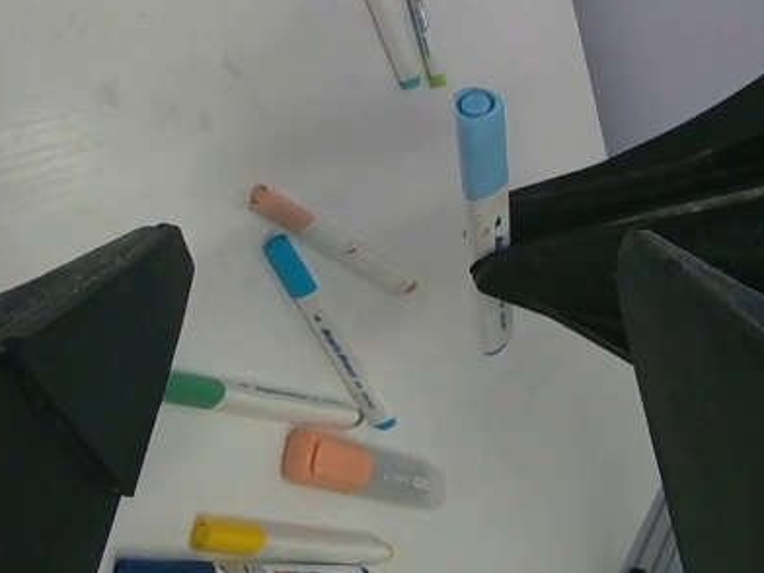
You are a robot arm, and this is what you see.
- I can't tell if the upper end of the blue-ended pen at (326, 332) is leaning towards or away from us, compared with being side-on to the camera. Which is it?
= towards us
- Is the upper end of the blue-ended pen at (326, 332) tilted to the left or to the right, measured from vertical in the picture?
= to the left
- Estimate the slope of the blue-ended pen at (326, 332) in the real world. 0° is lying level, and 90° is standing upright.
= 1°
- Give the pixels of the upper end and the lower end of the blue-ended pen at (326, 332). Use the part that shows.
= (269, 236) and (385, 431)
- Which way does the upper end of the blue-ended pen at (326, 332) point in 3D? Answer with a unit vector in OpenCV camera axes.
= x=-0.41, y=-0.76, z=-0.50
